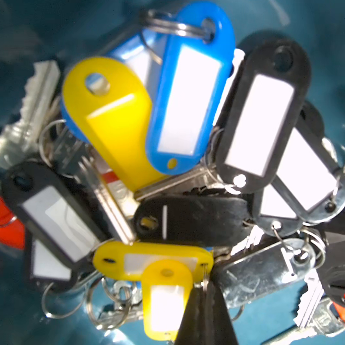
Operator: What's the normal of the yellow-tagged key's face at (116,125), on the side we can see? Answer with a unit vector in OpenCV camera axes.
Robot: x=0.13, y=0.52, z=-0.84
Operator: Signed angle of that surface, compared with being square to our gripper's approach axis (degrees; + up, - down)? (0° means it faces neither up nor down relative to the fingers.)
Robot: -6
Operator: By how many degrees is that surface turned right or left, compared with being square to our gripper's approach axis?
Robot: Right by 15 degrees.
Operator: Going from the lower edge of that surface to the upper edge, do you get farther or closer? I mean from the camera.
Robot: Closer.
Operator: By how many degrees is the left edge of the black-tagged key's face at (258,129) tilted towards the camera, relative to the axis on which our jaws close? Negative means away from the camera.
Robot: -1
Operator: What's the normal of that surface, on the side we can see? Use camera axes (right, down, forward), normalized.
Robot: x=-0.17, y=0.30, z=-0.94
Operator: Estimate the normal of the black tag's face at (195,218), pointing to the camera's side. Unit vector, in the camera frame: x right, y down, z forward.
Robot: x=0.00, y=0.31, z=-0.95
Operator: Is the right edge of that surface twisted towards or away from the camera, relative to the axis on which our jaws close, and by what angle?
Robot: Away by 8 degrees.
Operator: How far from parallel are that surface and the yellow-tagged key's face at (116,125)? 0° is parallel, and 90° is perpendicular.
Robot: 15 degrees.
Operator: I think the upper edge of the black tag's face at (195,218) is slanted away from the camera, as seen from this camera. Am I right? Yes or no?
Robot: No.
